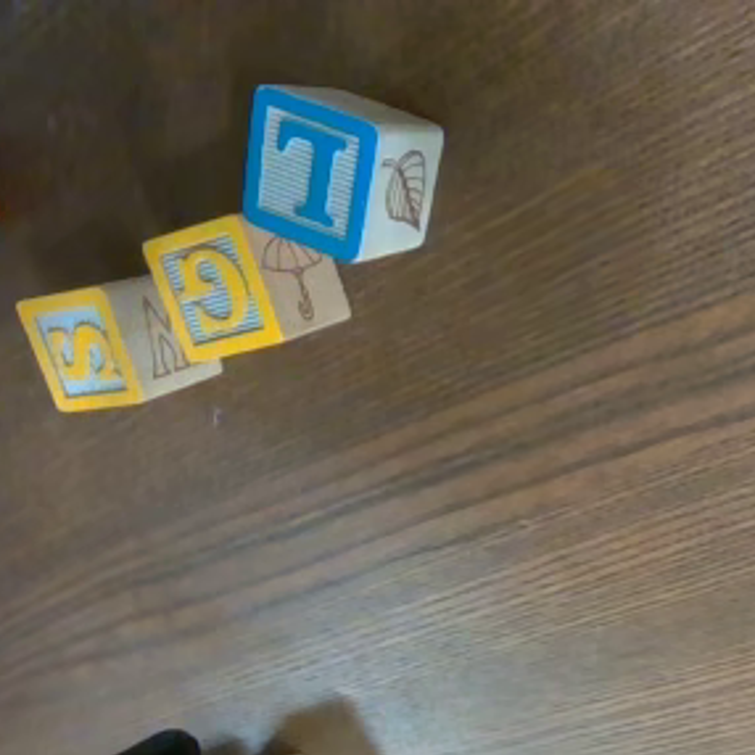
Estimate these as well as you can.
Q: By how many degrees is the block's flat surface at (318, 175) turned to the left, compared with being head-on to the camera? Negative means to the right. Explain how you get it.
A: Normal (right, down, forward): x=-0.49, y=0.25, z=-0.84
Result: 33
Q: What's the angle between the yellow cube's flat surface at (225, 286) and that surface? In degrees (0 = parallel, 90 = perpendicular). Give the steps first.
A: Normal (right, down, forward): x=-0.50, y=0.26, z=-0.82
Other normal: x=-0.49, y=0.25, z=-0.84
Result: 1 degree
